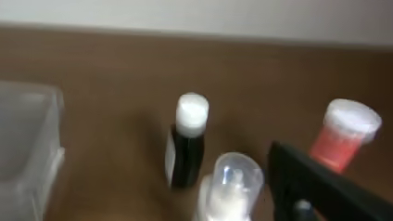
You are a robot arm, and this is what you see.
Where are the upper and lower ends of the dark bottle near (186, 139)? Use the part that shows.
(194, 93) and (178, 189)
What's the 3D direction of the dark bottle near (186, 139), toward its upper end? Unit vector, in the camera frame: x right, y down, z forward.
[0.15, -0.80, -0.57]
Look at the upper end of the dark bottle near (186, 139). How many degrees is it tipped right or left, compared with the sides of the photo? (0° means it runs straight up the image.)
9° right
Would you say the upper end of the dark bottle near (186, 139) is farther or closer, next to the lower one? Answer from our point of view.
closer
